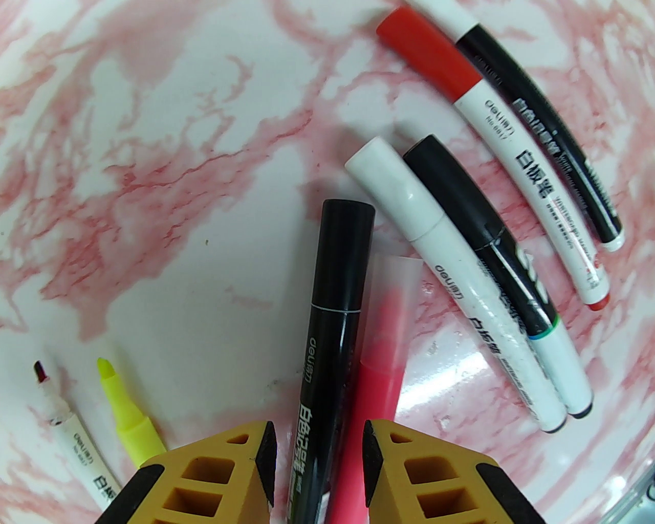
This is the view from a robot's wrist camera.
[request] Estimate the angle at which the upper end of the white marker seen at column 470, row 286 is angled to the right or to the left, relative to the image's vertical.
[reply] To the left by 35°.
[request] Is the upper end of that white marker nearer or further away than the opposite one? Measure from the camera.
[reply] Nearer.
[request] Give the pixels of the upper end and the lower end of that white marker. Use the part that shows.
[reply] column 362, row 148 and column 556, row 430
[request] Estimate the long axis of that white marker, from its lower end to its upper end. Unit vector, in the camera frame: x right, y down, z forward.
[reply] [-0.65, -0.76, -0.10]
